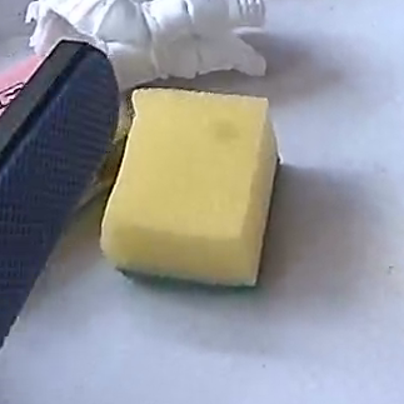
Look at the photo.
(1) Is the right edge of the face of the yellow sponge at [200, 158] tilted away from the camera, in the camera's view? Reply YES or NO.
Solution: NO
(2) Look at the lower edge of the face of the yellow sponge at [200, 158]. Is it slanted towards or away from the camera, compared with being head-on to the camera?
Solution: towards the camera
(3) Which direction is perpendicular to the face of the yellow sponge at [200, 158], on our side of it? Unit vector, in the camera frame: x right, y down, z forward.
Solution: (-0.12, -0.65, -0.75)
